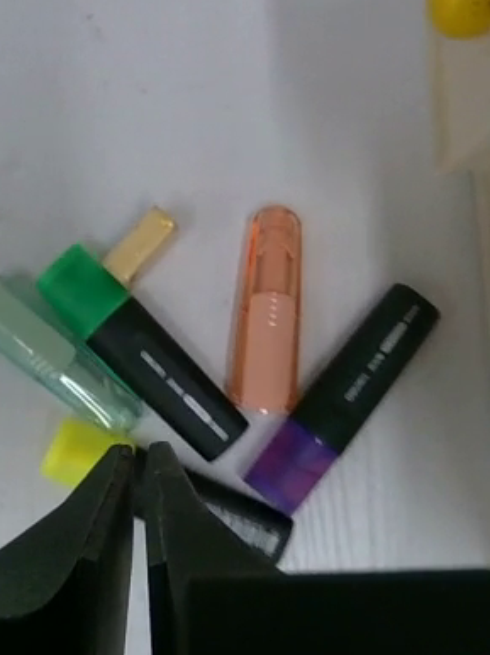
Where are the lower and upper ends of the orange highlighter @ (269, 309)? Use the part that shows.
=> (262, 410) and (276, 205)
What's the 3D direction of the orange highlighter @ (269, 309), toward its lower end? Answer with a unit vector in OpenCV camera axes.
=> [-0.07, 0.99, -0.14]
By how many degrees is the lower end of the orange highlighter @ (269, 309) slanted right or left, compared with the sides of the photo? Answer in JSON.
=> {"direction": "left", "degrees": 4}
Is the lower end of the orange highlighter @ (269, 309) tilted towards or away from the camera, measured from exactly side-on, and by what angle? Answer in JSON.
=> {"direction": "towards", "degrees": 10}
